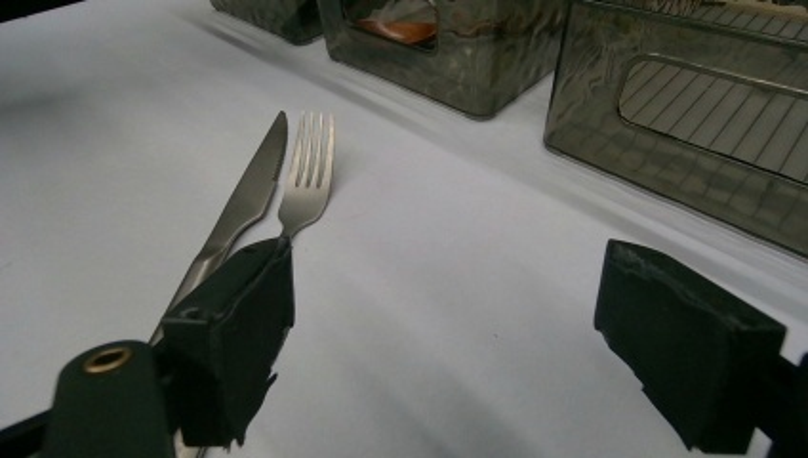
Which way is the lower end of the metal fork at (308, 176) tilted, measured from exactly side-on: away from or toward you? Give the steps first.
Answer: Ends: lower (296, 238); upper (321, 113)
Axis, upper to lower (right, down, forward): x=0.03, y=0.73, z=-0.68
Result: toward me
